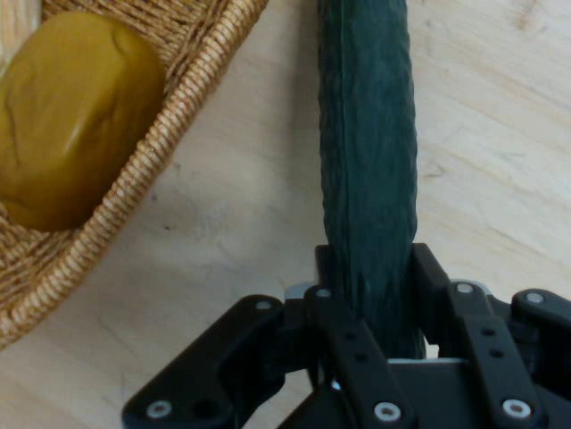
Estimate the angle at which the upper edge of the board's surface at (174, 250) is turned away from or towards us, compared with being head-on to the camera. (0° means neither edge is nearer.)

away by 7 deg

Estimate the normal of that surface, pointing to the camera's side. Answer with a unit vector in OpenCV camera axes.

x=-0.01, y=-0.18, z=-0.98

